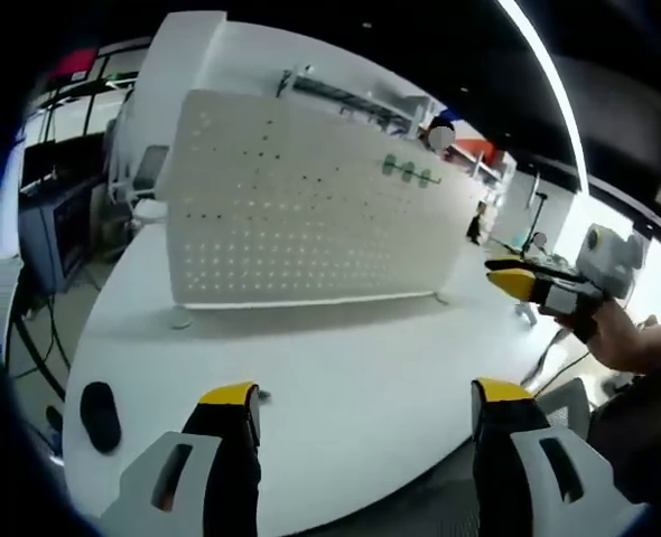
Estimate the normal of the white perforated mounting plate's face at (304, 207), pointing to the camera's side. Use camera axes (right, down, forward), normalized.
[0.39, 0.49, -0.78]
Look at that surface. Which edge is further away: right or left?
the right edge
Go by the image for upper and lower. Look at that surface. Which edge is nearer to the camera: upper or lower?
the upper edge
